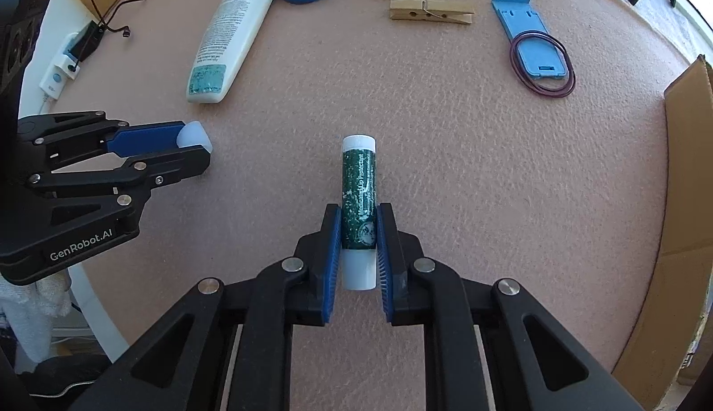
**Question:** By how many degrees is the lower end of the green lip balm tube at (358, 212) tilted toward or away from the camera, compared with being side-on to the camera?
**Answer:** 2 degrees toward

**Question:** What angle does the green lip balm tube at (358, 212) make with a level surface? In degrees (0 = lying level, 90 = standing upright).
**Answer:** 4 degrees

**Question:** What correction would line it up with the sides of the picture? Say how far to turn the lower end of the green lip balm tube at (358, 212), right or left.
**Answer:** 0 degrees

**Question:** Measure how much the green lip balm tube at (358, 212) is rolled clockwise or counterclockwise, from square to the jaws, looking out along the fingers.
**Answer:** 0 degrees

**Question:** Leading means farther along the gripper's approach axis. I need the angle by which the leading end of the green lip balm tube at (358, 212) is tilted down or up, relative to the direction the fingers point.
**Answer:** 58 degrees up

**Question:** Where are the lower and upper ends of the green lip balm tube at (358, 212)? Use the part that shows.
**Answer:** (358, 290) and (359, 135)

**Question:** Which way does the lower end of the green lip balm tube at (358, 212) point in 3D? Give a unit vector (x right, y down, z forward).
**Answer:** x=-0.01, y=1.00, z=-0.06

